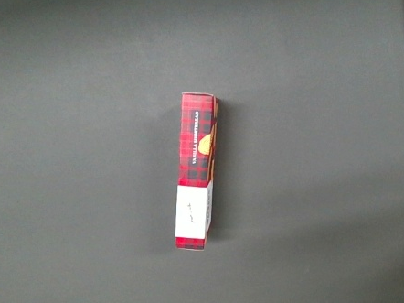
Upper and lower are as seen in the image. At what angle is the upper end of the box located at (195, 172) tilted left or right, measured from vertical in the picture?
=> 2° right
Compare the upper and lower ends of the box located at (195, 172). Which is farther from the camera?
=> lower
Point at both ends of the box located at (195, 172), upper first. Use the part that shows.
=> (198, 93) and (192, 249)
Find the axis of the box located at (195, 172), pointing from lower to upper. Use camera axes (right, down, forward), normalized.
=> (0.05, -0.99, -0.12)
